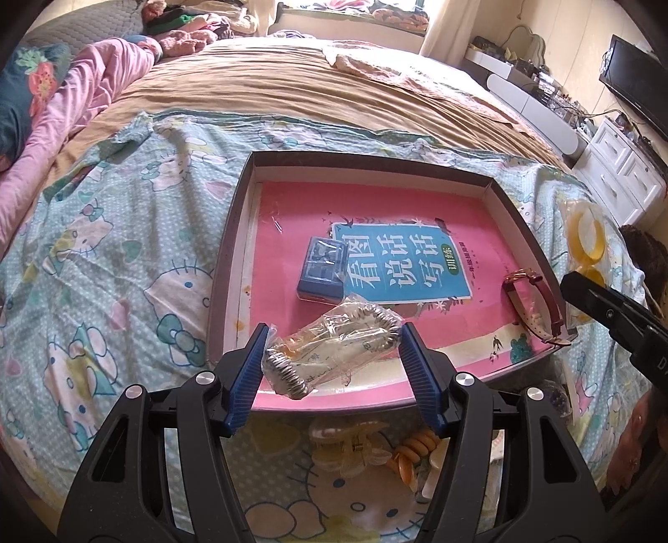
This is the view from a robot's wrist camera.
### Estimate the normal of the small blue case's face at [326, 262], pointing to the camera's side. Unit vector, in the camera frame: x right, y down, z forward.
x=0.12, y=-0.58, z=-0.81

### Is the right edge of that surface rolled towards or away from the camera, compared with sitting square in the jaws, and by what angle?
6° away from the camera

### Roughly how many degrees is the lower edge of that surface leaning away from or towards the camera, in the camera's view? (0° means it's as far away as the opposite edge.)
37° towards the camera

